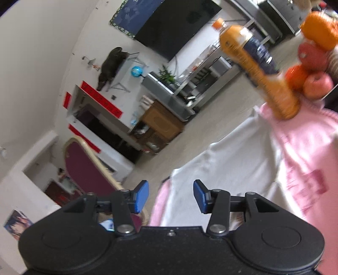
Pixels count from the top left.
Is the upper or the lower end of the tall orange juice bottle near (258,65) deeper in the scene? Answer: Lower
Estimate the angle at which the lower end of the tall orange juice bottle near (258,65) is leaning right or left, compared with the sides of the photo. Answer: Right by 37°
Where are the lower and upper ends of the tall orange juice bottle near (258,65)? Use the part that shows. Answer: (291,118) and (217,19)
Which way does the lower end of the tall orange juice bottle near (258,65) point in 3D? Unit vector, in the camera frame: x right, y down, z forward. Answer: [0.72, 0.66, 0.20]
